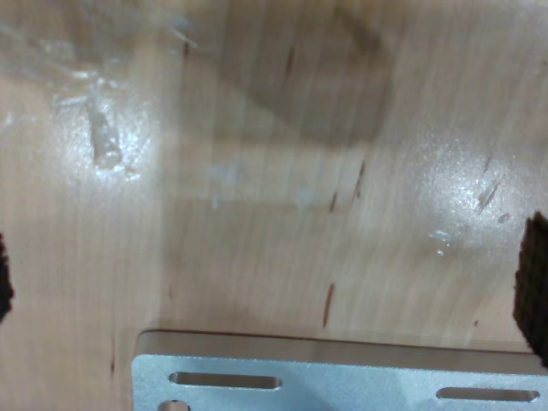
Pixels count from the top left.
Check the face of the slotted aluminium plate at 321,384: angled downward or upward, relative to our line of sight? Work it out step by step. Normal (right, down, forward): [0.03, 0.56, -0.83]
Result: Down.
